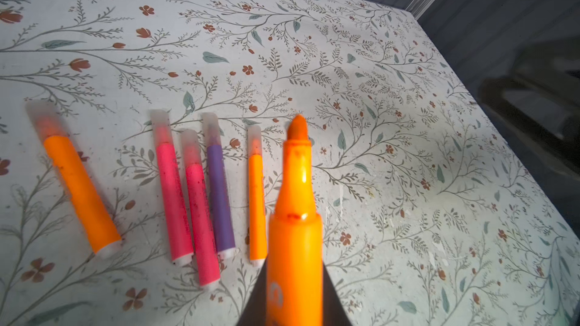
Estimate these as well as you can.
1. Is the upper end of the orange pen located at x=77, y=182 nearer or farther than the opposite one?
farther
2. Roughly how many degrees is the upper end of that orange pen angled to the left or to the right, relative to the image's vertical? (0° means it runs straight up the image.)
25 degrees to the left
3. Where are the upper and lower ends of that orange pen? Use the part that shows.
x=39, y=100 and x=111, y=255
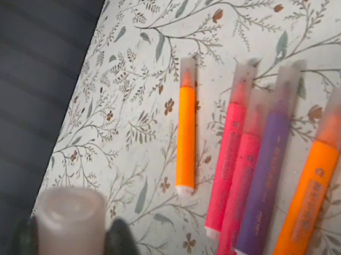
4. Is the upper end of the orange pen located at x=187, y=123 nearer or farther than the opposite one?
farther
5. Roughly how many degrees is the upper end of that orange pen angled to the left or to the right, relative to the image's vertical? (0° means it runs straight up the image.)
1 degree to the right
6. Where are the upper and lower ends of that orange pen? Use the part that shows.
x=188, y=56 and x=185, y=195
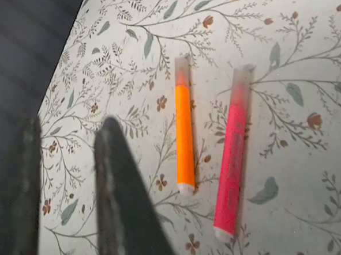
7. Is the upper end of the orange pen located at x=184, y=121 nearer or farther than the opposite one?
farther
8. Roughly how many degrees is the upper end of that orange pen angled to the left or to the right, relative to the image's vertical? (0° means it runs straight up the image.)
3 degrees to the left
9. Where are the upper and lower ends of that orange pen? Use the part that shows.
x=181, y=56 and x=187, y=195
